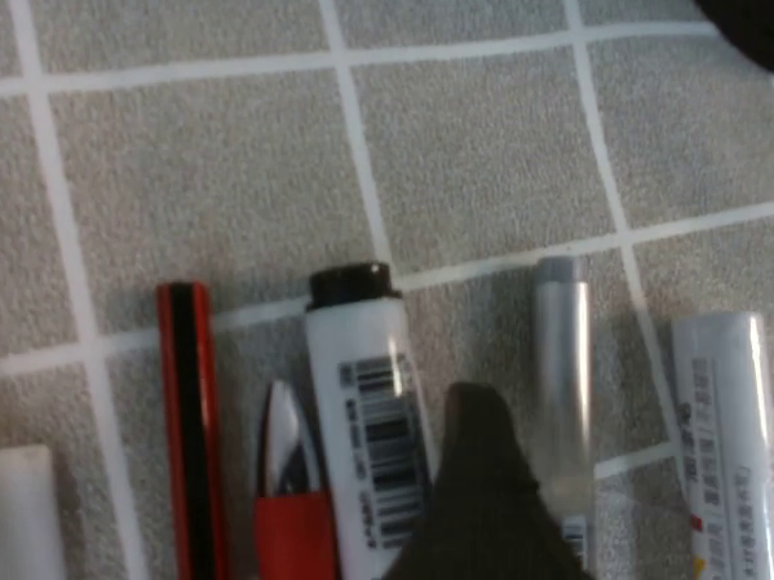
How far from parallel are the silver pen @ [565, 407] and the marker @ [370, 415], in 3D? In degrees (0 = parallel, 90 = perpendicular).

7 degrees

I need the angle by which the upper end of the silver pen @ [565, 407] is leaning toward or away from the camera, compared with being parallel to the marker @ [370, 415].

3 degrees away

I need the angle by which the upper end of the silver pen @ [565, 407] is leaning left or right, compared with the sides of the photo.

2 degrees left

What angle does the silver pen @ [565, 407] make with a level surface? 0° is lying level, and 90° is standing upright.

1 degree

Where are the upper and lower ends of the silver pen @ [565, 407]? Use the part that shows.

[561, 257] and [571, 568]

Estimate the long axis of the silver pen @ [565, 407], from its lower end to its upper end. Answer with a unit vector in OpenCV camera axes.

[0.00, -0.99, 0.14]

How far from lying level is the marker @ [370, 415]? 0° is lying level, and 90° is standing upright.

0 degrees

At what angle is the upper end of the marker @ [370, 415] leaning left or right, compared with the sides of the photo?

6 degrees left

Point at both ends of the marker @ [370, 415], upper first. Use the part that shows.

[354, 264] and [387, 578]

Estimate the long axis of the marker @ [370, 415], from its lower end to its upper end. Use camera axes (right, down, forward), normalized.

[-0.11, -0.99, 0.11]

